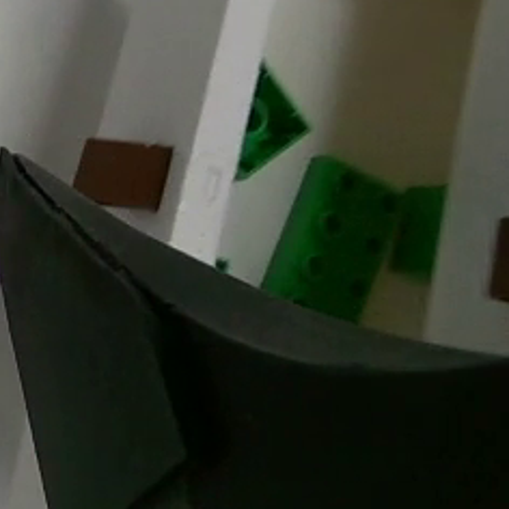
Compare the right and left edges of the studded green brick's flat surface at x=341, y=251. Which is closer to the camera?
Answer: The left edge.
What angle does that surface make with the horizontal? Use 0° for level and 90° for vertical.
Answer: 10 deg.
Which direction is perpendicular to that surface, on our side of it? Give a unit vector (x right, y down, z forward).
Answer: (0.41, -0.10, -0.90)
